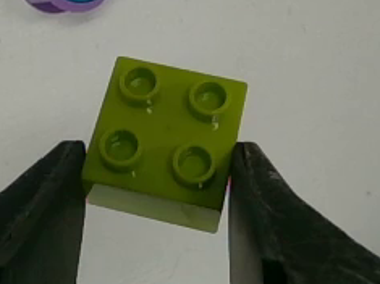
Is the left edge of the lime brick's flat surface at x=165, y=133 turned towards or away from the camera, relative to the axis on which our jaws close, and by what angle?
Towards by 1°.

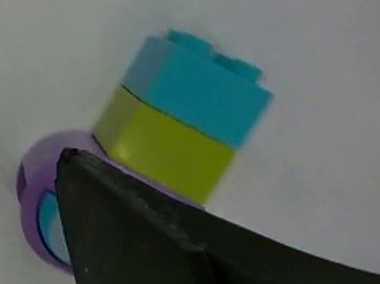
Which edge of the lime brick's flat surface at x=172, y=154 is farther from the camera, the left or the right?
Right.

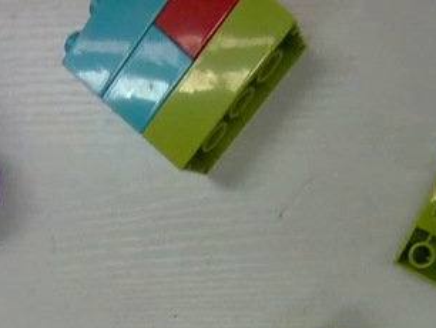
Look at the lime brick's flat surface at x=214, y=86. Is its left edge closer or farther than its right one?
Farther.

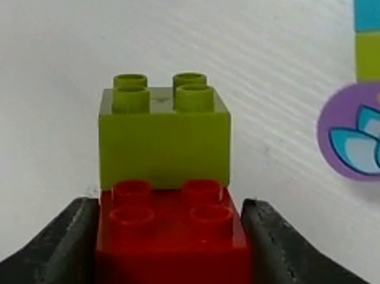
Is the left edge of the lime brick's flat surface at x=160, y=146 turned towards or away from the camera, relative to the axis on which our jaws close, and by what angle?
Towards by 4°.

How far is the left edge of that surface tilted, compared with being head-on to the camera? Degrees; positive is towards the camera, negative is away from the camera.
2

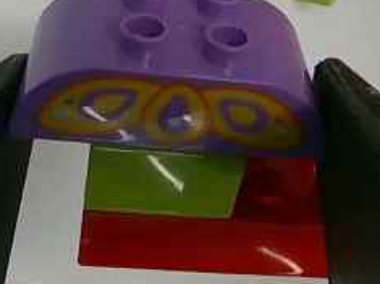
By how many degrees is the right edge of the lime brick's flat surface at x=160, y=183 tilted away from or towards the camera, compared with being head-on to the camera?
0°.

